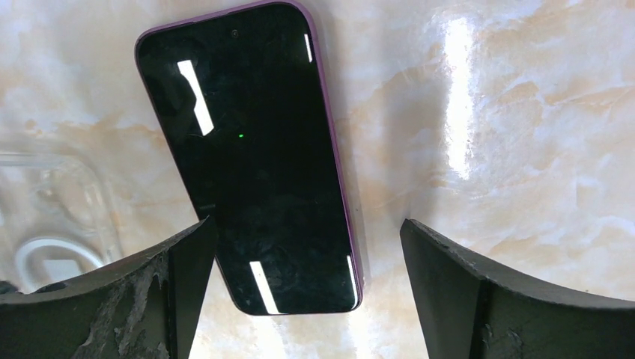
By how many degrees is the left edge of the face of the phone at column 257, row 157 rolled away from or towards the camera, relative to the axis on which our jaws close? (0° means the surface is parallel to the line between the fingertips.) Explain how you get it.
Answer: Normal (right, down, forward): [-0.10, 0.42, -0.90]
Line between the fingertips: [1.00, 0.01, 0.01]
Result: 6 degrees away
